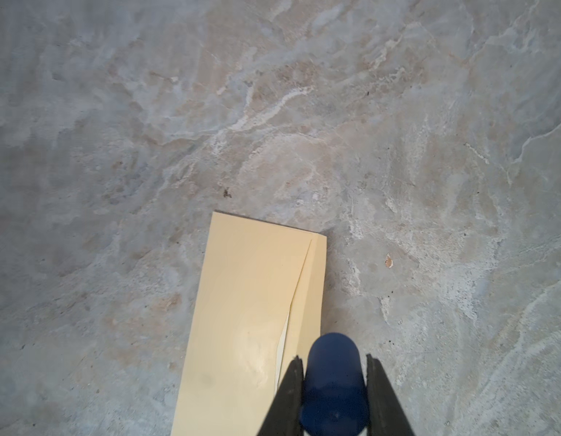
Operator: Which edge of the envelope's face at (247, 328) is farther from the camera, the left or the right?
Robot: the left edge
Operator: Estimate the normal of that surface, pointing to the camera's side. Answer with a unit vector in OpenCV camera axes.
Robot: [-0.30, -0.09, -0.95]
